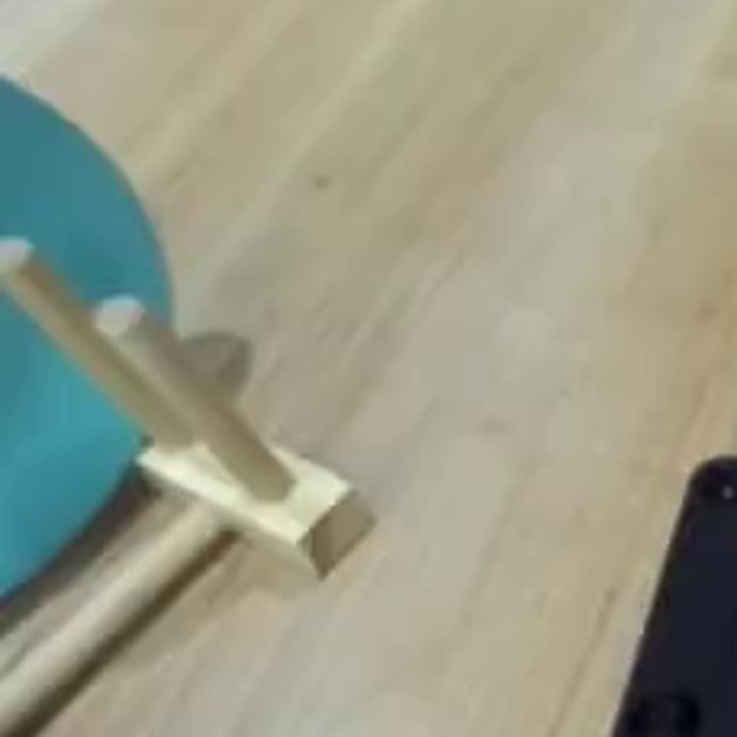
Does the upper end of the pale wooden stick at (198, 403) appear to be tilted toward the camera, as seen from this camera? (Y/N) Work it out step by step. Ends: upper (108, 302); lower (282, 498)
Axis, lower to upper (right, down, forward): (-0.35, -0.60, -0.72)
Result: Y
